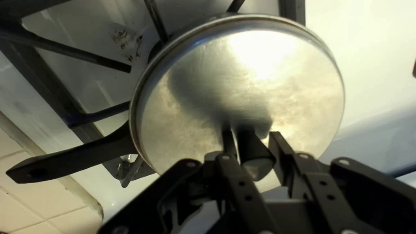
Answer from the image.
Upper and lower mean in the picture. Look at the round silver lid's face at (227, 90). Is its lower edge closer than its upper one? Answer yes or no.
No.
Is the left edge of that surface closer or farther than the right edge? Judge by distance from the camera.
Closer.
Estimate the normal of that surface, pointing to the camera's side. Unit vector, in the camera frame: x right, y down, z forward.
[0.11, 0.51, -0.85]
